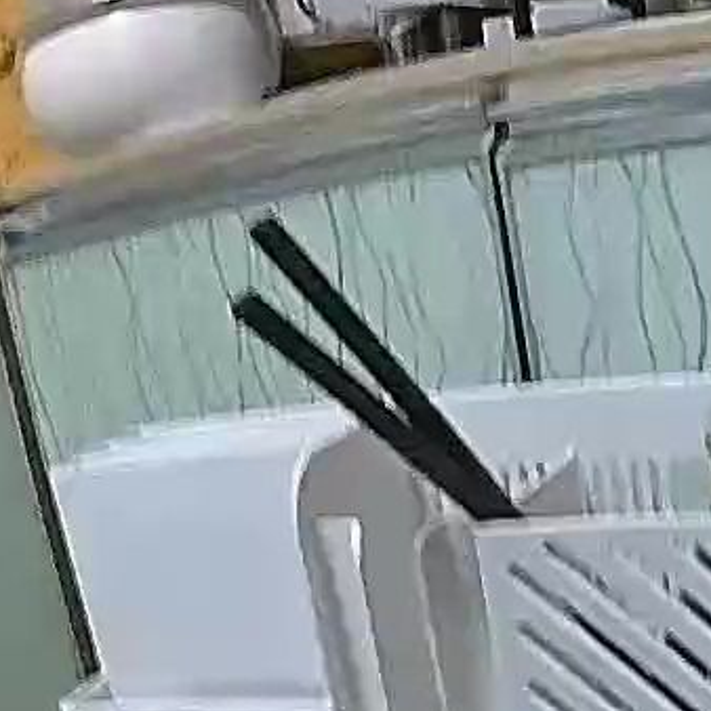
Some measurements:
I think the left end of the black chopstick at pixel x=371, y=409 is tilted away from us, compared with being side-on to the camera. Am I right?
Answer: no
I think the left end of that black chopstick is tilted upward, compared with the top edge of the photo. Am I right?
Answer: yes
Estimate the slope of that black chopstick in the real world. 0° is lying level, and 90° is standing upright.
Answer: 50 degrees
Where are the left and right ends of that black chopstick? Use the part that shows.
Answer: x=231, y=298 and x=510, y=522
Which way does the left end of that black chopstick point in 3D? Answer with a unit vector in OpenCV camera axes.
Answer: (-0.75, -0.62, -0.24)
